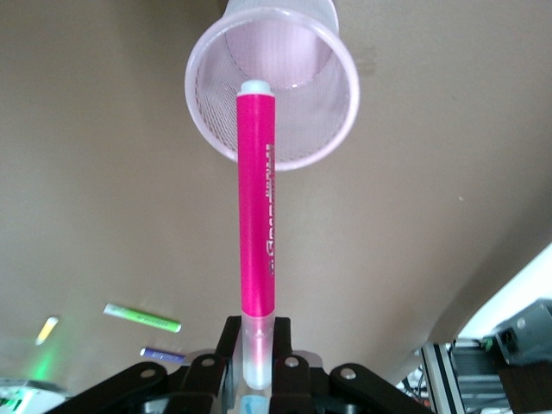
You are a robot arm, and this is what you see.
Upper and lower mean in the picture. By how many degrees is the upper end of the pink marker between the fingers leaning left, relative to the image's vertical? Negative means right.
1

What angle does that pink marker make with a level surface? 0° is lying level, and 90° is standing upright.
32°.

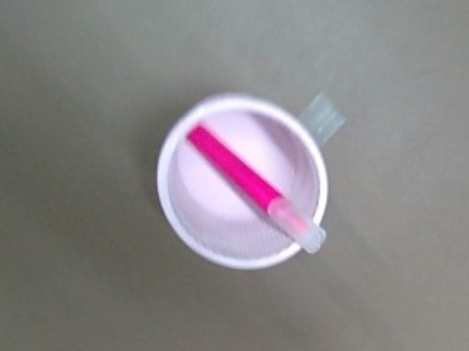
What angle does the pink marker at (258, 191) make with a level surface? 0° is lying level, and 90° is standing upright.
22°.

